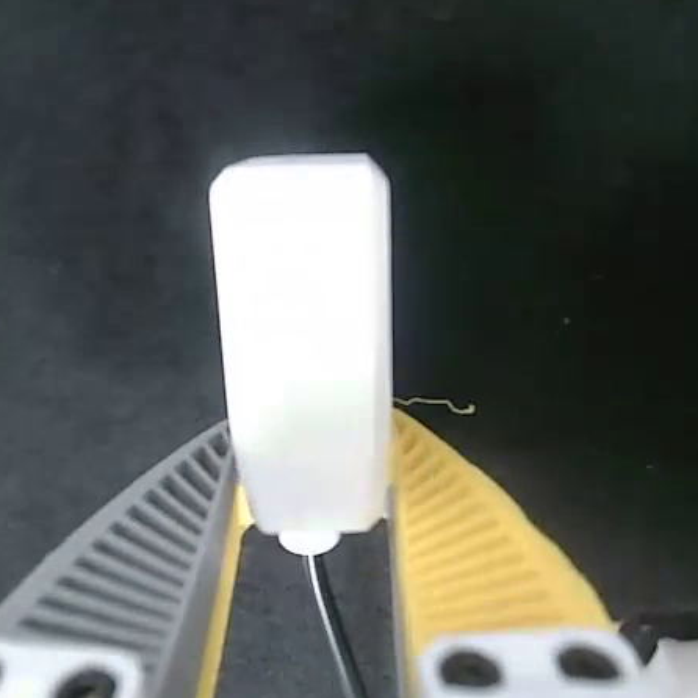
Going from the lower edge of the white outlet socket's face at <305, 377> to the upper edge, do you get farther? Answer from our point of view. no
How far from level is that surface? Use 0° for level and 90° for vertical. 6 degrees
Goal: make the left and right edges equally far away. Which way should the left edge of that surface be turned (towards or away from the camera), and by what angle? turn it 3 degrees towards the camera
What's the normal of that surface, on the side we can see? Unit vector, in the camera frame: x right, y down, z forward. [0.00, 0.34, -0.94]
